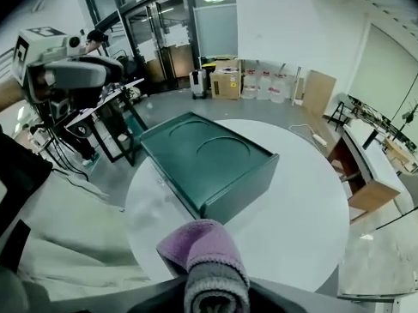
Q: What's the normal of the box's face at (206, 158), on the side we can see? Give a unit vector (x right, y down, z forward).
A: [-0.13, -0.76, -0.63]
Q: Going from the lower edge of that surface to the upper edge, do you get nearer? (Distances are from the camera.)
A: no
